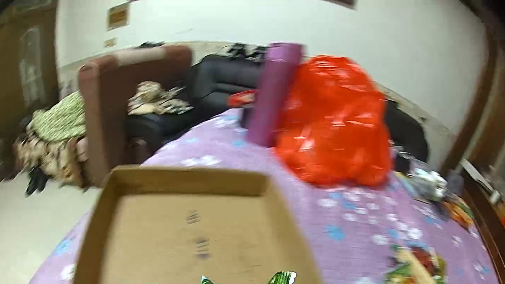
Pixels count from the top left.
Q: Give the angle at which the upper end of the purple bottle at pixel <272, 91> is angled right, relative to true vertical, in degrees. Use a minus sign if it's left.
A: 3
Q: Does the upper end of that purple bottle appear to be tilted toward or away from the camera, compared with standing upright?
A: away
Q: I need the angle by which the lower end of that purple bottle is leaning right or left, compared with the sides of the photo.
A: left by 18 deg
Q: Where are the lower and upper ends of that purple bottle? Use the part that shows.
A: <256, 143> and <289, 41>
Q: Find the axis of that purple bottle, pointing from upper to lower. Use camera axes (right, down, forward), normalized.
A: (-0.28, 0.92, 0.26)
